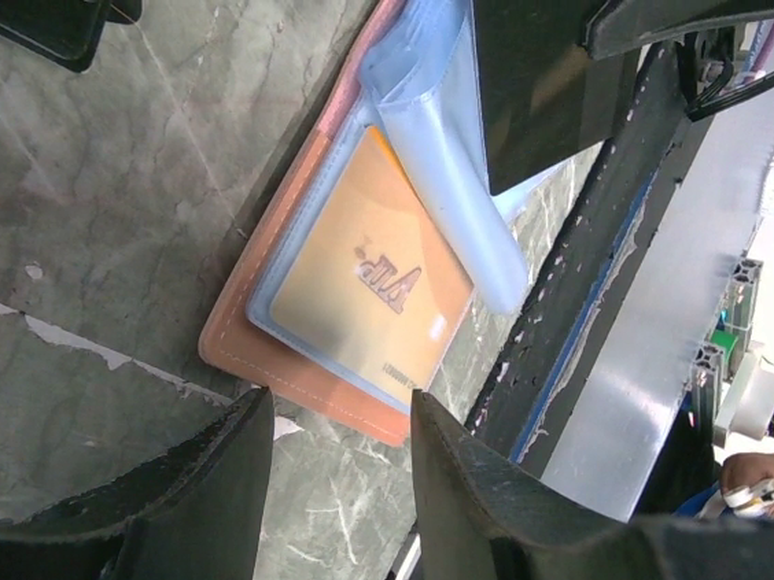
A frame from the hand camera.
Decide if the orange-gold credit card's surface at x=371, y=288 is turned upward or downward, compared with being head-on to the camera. Downward
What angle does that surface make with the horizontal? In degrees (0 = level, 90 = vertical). 0°
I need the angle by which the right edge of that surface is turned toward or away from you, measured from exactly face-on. Away from me by 51°
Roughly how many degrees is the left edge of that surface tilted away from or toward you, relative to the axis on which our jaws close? Toward me by 48°
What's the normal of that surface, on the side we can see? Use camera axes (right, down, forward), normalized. x=0.76, y=0.27, z=-0.59
